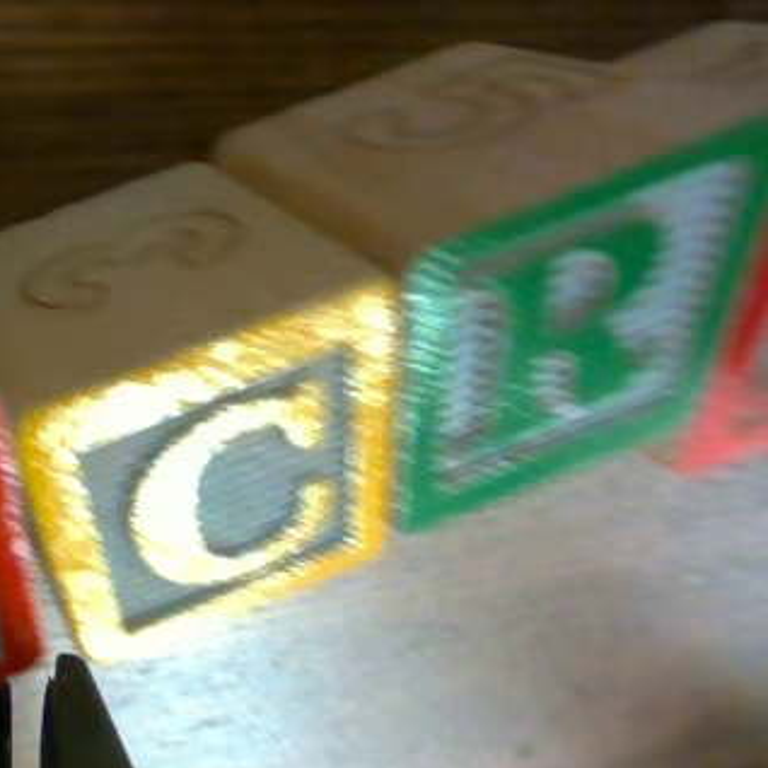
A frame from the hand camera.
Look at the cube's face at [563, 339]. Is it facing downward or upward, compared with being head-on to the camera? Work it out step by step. Normal (right, down, forward): (0.58, 0.49, -0.65)
Result: Downward
